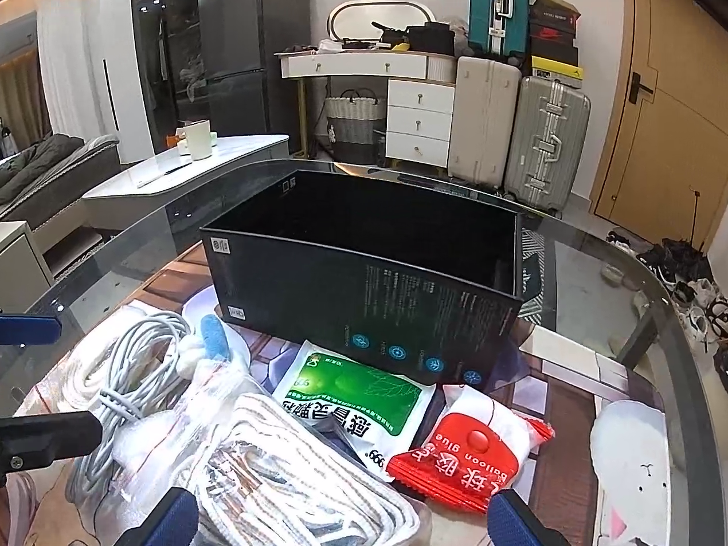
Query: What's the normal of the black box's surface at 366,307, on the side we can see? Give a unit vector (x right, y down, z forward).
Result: x=-0.35, y=0.49, z=-0.80
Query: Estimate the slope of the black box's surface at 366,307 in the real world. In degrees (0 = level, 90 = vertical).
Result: 90°
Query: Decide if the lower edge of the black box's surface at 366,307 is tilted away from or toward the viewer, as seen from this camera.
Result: away
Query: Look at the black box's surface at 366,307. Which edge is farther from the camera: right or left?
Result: left
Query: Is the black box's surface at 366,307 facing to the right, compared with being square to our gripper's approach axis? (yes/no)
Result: no
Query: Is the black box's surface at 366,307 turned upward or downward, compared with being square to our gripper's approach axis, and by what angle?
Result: down by 38°
